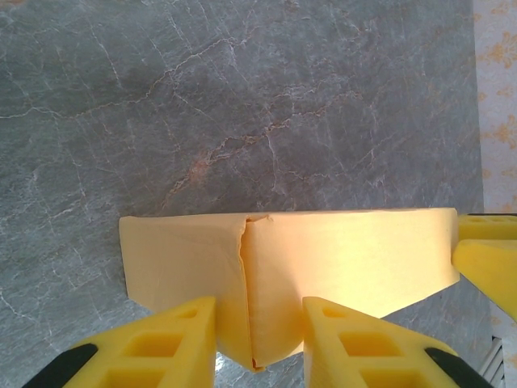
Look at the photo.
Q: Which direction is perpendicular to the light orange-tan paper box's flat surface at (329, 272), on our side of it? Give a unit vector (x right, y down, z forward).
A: [0.64, -0.05, -0.76]
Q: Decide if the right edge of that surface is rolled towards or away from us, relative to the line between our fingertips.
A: away
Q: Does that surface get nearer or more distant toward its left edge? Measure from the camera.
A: nearer
